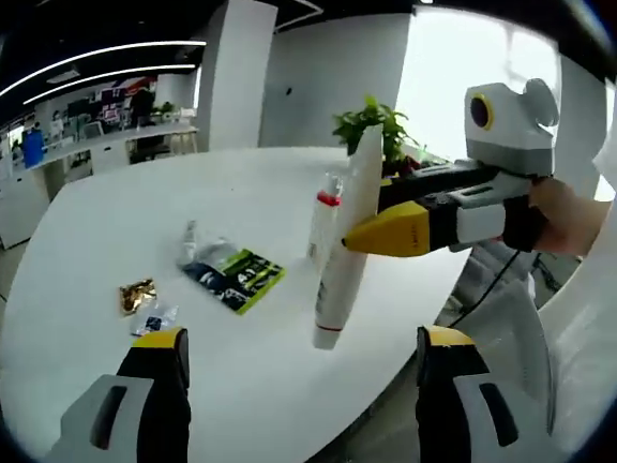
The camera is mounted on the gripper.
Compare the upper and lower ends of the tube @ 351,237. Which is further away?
the lower end
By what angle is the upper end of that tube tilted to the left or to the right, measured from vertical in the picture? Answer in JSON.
{"direction": "right", "degrees": 13}
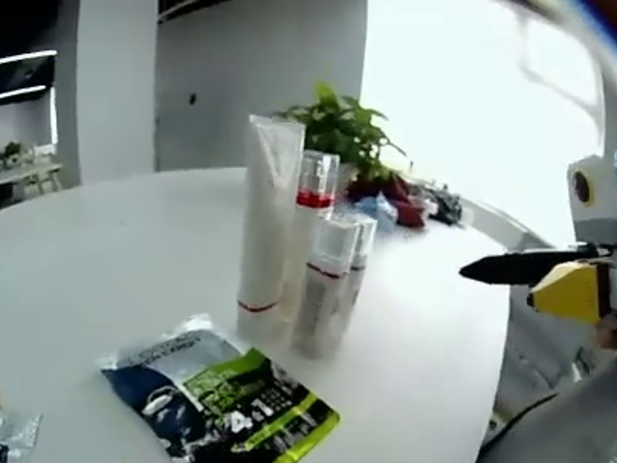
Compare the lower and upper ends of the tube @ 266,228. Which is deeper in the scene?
the lower end
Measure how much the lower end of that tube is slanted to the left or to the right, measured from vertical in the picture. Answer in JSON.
{"direction": "left", "degrees": 4}
